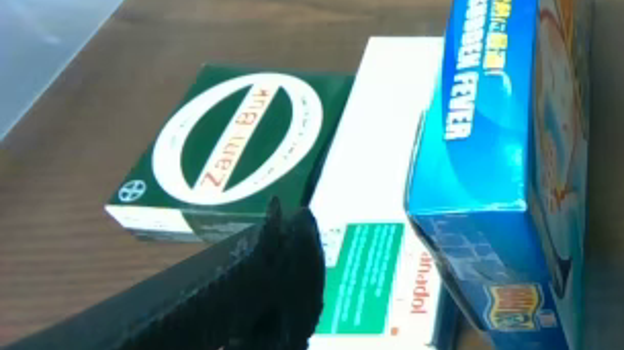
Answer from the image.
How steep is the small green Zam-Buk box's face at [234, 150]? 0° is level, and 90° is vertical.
1°
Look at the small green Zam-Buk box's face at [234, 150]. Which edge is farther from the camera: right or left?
The left edge
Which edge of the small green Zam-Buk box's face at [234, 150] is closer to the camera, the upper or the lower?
The lower edge
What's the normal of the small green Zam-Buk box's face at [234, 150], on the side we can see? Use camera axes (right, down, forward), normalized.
x=-0.32, y=-0.53, z=-0.79
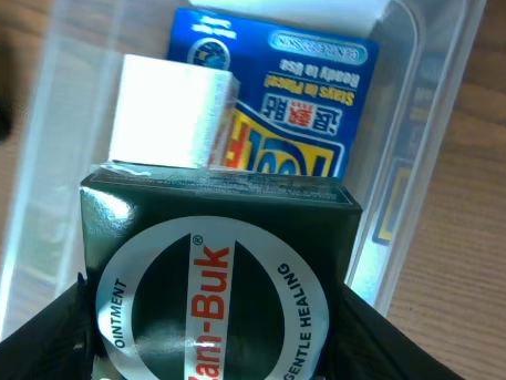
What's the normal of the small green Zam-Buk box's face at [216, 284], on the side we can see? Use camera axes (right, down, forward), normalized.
x=-0.01, y=0.30, z=-0.95
